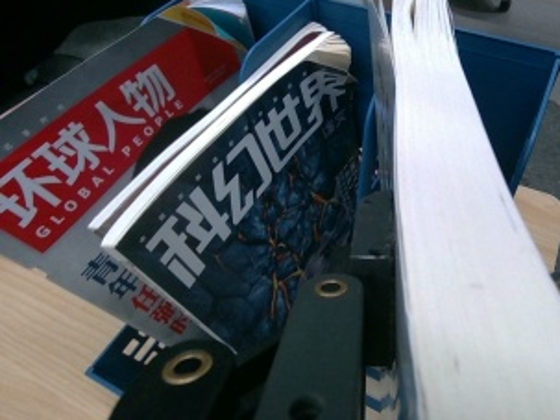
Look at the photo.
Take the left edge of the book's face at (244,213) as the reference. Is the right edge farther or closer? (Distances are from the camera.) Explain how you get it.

Normal (right, down, forward): [0.78, 0.26, -0.57]
Result: farther

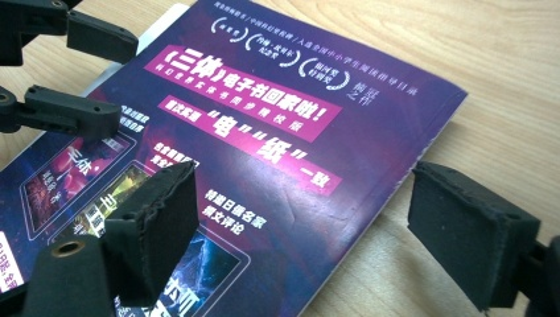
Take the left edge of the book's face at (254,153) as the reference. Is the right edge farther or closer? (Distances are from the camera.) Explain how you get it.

Normal (right, down, forward): [-0.23, -0.45, -0.86]
Result: closer

